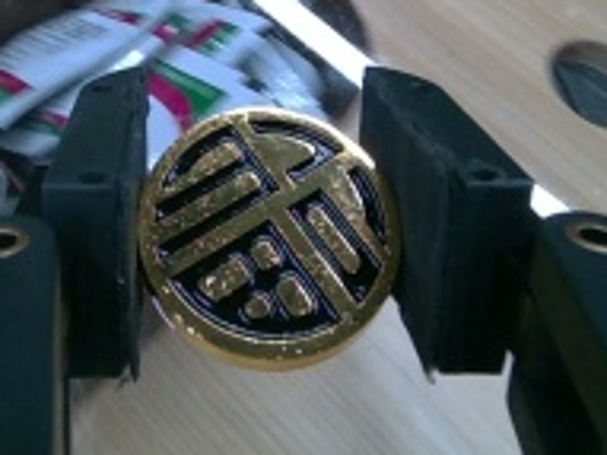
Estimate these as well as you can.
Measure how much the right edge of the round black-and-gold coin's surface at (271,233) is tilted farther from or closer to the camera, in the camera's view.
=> 5 degrees farther from the camera.
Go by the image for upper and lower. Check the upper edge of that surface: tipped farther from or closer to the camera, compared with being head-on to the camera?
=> Farther from the camera.
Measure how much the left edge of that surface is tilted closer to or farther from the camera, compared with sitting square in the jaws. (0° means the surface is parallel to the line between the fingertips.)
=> 1 degree farther from the camera.
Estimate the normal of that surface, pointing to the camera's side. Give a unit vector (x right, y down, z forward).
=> [0.13, -0.34, -0.93]
